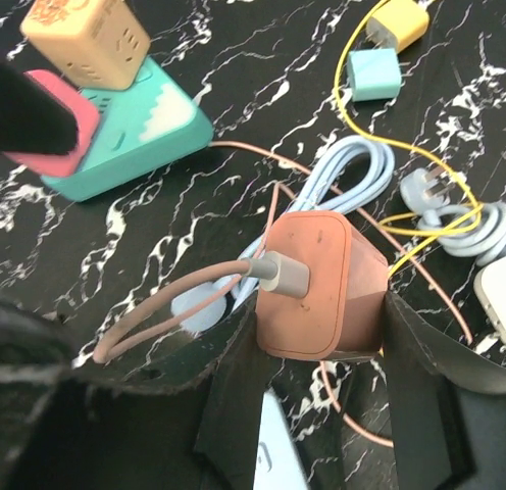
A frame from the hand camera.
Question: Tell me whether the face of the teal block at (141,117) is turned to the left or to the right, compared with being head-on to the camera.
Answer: to the left

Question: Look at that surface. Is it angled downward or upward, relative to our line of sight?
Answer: upward

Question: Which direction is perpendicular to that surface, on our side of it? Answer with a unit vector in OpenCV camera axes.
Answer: x=-0.32, y=-0.34, z=-0.88

